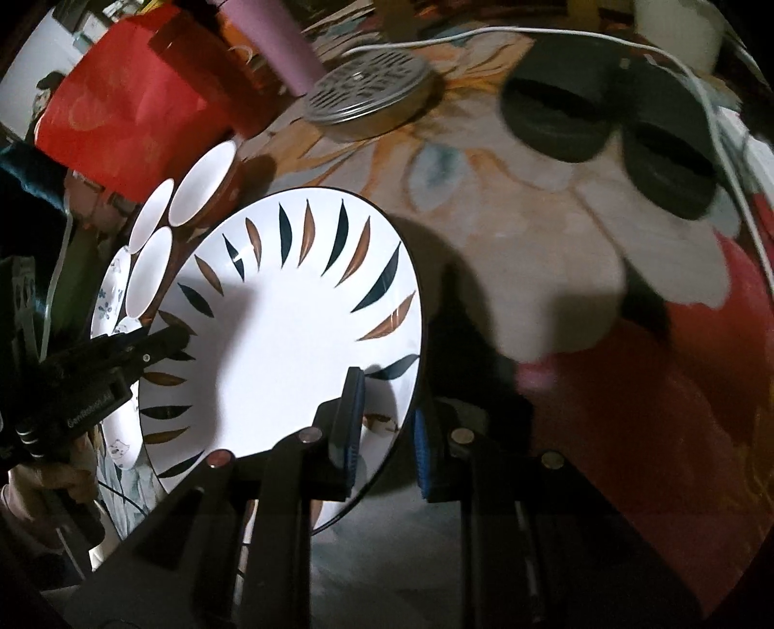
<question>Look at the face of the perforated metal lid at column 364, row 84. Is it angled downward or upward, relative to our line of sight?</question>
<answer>Upward</answer>
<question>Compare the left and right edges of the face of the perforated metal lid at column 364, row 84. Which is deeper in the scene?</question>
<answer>The left edge</answer>
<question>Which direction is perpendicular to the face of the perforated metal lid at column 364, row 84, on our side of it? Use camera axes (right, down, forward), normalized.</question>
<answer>x=-0.34, y=-0.30, z=-0.89</answer>
